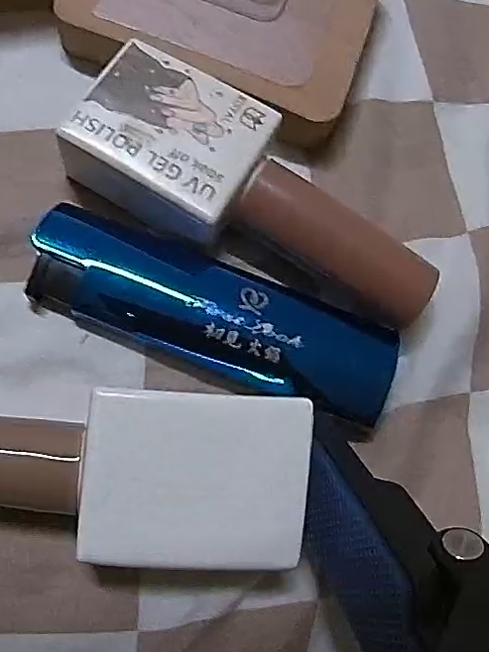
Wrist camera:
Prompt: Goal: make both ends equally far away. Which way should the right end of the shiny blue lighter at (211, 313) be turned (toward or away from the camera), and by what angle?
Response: turn it toward the camera by 1 degree

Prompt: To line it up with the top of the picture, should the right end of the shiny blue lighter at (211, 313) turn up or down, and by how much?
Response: turn it up by 21 degrees

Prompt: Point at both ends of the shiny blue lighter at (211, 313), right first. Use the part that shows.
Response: (391, 384) and (29, 242)

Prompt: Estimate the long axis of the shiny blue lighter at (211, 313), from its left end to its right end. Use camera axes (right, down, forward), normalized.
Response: [0.93, 0.37, 0.07]

